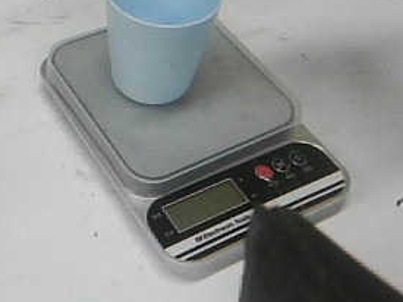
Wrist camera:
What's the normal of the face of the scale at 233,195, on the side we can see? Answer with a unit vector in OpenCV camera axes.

(0.22, -0.54, -0.81)

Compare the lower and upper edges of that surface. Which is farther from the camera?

The upper edge

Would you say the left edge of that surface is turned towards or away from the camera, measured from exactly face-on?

Towards the camera

